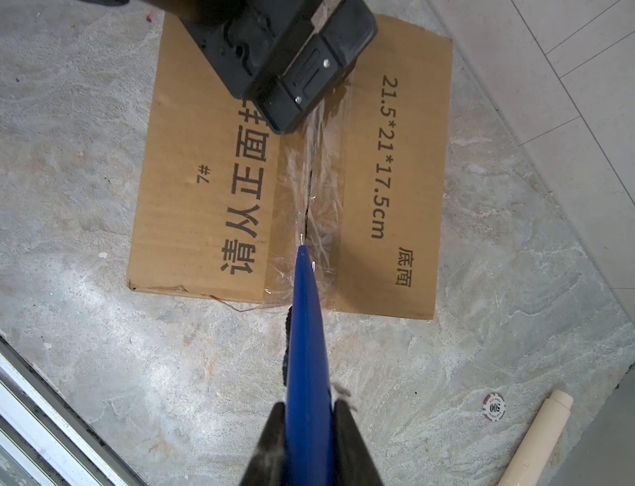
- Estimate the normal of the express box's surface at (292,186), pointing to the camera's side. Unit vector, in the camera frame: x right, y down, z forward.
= [0.24, -0.11, -0.96]
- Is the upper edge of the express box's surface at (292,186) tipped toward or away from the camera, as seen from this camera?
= Away
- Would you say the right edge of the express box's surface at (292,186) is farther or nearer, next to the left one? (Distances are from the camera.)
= Farther
